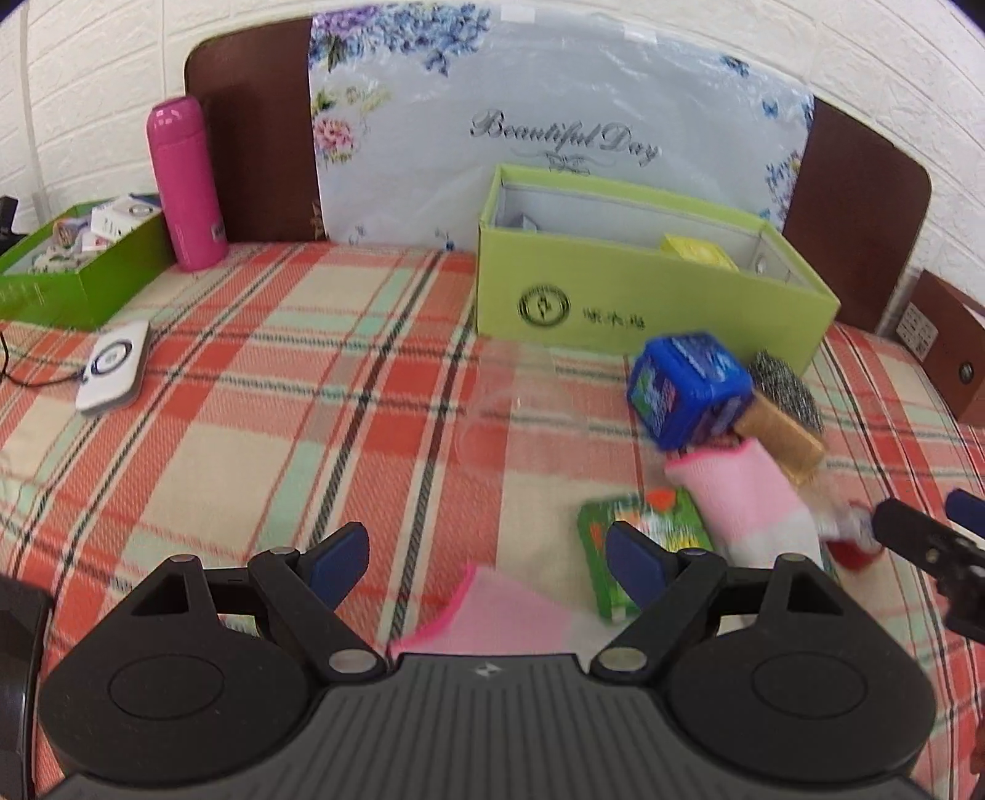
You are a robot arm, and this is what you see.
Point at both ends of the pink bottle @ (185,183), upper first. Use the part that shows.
(174,98) and (204,269)
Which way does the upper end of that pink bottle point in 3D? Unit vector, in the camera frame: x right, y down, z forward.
(0.10, -0.71, -0.70)
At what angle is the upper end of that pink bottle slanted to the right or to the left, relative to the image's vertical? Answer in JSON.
{"direction": "left", "degrees": 10}
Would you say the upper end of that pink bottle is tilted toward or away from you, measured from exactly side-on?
Toward.
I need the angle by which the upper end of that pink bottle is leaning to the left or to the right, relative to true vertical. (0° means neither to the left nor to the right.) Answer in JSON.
{"direction": "right", "degrees": 1}
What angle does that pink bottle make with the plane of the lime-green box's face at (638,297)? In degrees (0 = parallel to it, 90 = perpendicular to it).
2 degrees.
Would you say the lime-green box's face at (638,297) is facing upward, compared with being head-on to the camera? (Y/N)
N
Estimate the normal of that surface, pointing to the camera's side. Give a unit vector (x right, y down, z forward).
(-0.10, 0.71, -0.69)
